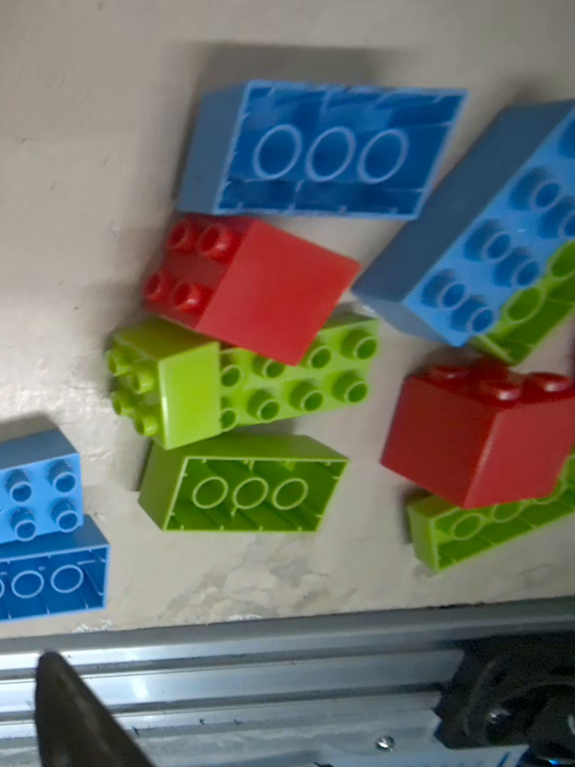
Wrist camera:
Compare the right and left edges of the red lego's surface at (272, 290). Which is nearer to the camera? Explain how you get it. Normal (right, down, forward): [0.62, 0.36, -0.70]
Result: the left edge
